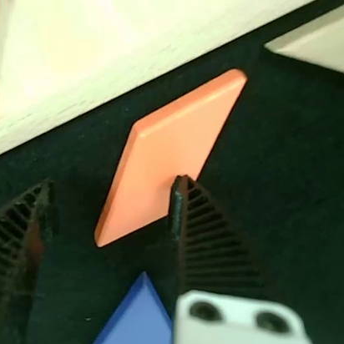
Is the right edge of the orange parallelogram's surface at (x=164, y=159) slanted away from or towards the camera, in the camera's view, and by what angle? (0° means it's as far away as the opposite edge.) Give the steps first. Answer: Normal (right, down, forward): x=0.30, y=0.58, z=-0.76
Result: 20 degrees away
